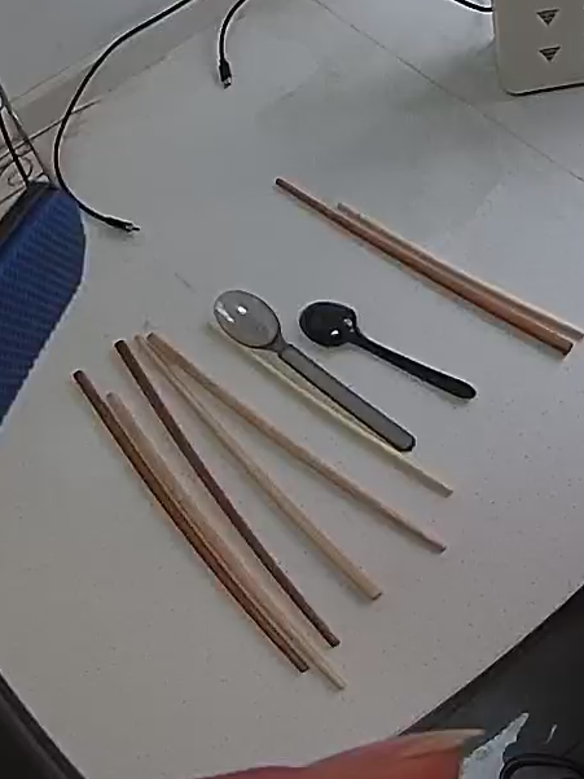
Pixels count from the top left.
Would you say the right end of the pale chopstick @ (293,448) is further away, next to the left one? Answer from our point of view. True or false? false
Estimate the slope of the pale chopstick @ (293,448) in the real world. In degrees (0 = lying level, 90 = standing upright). 0°
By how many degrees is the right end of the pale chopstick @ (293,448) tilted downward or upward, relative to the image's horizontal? 36° down
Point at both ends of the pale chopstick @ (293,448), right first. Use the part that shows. (446,547) and (150,336)
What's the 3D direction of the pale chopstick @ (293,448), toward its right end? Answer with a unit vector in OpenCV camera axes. (0.72, 0.53, -0.45)
